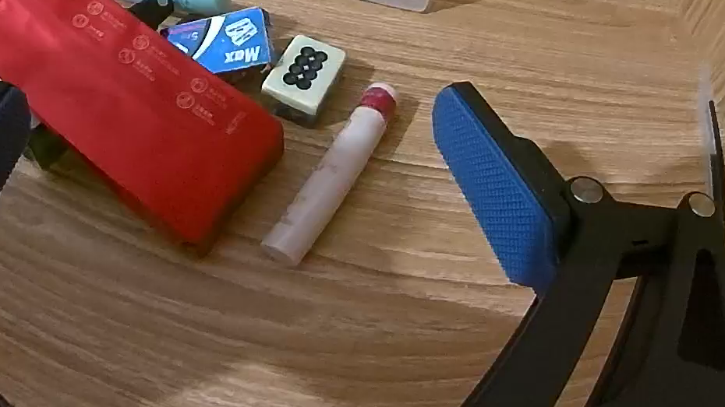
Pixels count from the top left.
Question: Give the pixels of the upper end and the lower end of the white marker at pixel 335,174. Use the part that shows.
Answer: 389,84 and 277,260

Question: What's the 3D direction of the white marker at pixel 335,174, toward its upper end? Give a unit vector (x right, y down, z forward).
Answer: (0.43, -0.80, 0.42)

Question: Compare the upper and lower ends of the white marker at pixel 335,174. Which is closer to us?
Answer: lower

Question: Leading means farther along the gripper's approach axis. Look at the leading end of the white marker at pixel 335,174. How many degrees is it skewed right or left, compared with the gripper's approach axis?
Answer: right by 38 deg

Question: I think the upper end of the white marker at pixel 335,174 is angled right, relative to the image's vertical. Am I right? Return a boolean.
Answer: true

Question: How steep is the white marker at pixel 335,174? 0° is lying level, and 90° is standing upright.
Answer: 0 deg

